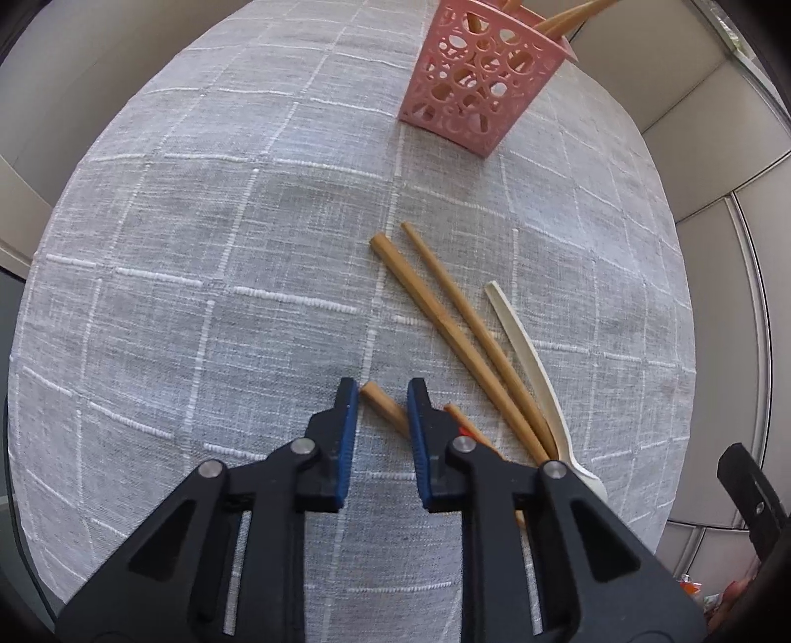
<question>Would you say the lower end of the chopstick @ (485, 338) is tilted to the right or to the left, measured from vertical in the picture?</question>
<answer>right</answer>
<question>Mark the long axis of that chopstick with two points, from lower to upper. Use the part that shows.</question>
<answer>(557, 458) and (403, 222)</answer>
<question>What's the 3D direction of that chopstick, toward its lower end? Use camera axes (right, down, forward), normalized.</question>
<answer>(0.58, 0.82, -0.01)</answer>
